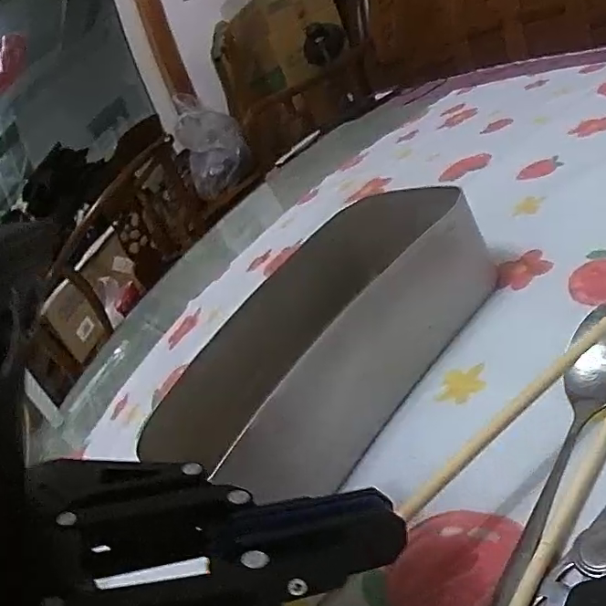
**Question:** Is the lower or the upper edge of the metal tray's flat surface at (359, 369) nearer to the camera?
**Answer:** The upper edge.

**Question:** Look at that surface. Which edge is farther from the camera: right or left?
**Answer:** The right edge.

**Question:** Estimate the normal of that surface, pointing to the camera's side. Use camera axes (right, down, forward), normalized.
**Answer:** (0.46, 0.08, -0.88)

